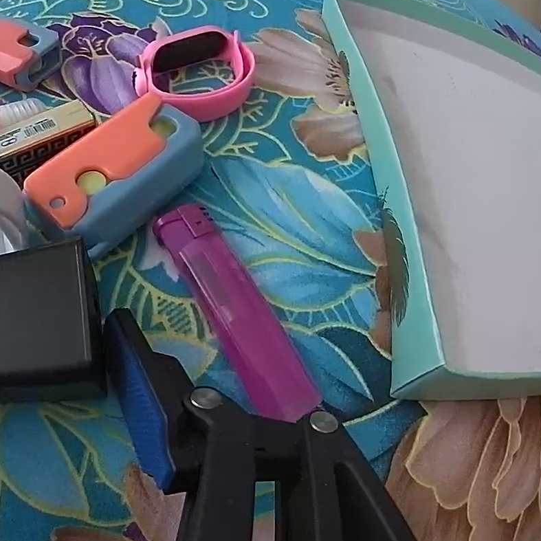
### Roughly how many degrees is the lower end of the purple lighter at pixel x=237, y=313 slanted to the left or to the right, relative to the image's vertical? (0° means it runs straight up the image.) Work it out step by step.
Ends: lower x=296, y=421; upper x=169, y=209
Result: To the right by 31 deg.

